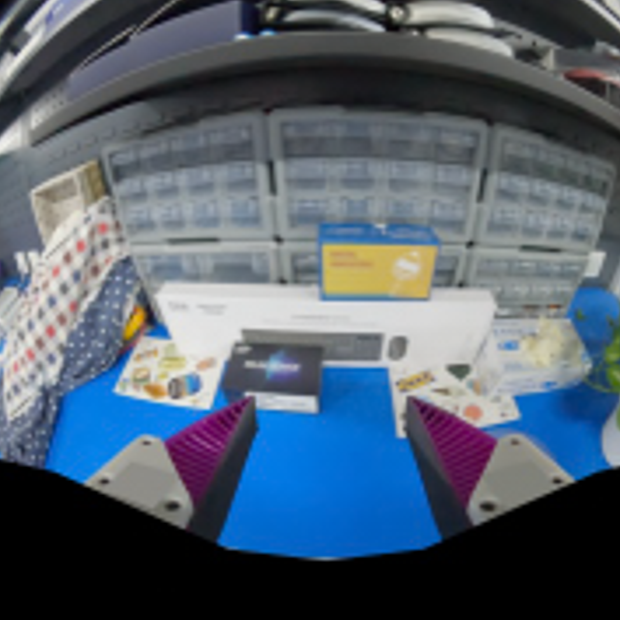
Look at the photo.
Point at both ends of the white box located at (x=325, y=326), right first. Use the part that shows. (x=494, y=335) and (x=157, y=306)
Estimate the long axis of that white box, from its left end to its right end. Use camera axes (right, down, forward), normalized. [0.99, 0.09, -0.09]
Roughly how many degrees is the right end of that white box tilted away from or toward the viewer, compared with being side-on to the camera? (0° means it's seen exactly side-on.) Toward the viewer by 2°
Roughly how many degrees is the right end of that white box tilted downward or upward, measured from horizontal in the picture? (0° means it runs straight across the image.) Downward by 5°
